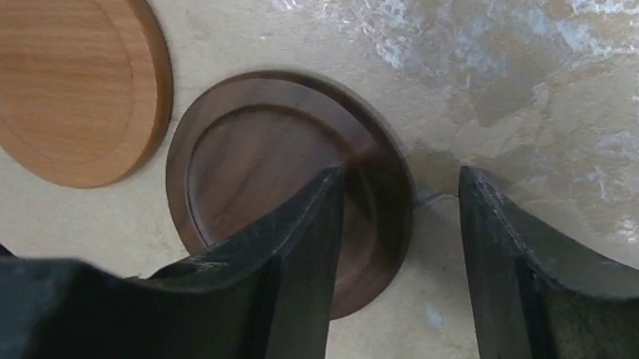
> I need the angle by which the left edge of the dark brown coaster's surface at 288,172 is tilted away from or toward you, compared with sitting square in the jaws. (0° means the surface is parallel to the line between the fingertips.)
13° away from me
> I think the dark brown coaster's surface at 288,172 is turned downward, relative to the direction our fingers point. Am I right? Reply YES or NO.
NO
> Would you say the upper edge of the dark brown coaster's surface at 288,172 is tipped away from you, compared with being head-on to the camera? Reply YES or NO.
NO
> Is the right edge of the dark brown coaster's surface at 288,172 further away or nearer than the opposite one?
nearer
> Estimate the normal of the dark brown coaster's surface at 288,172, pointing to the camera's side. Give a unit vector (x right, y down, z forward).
x=-0.38, y=0.36, z=-0.85
